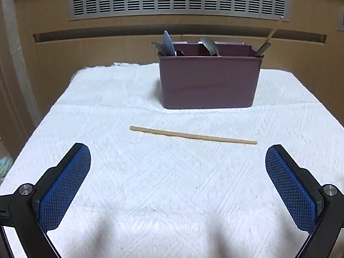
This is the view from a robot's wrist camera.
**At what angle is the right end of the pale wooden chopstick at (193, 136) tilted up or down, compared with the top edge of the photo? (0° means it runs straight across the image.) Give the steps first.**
Ends: right (257, 142); left (129, 127)
Result: 7° down

